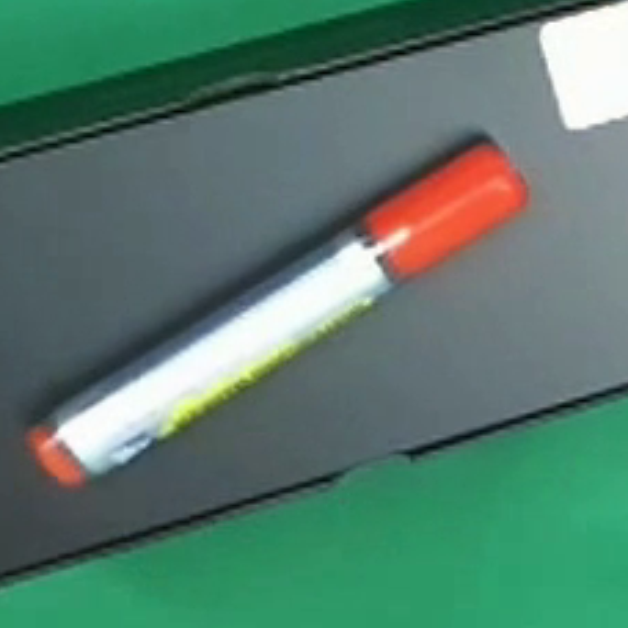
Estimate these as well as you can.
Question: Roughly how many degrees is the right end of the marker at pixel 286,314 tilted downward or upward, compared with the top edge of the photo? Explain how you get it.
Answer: Ends: right 514,166; left 44,471
Result: Up by 33 degrees.

